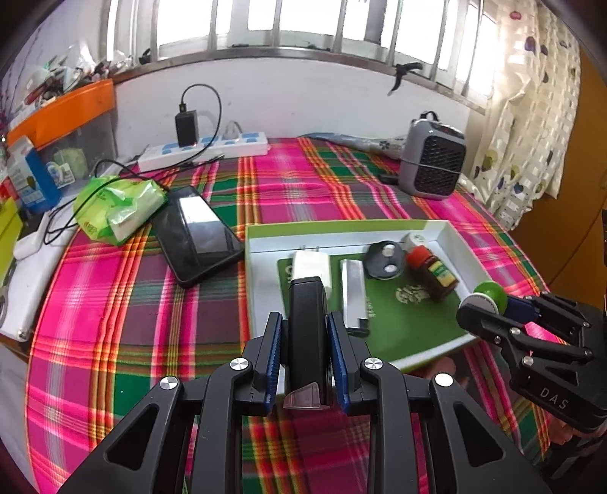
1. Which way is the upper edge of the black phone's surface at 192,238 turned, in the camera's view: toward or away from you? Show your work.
Normal (right, down, forward): [0.10, -0.70, -0.71]
Result: away
